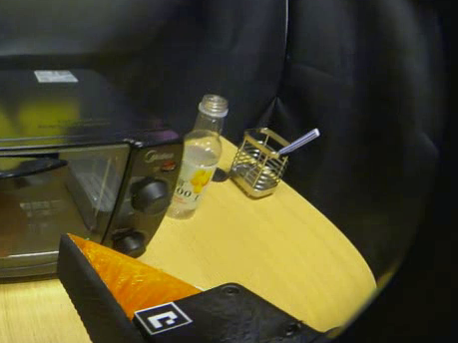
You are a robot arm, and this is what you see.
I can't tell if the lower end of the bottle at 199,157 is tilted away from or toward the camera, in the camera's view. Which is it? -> away
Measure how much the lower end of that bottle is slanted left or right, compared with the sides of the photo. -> 17° left
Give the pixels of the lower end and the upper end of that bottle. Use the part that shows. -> 177,218 and 214,94
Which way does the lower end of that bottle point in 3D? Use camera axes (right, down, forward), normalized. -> [-0.28, 0.92, 0.27]
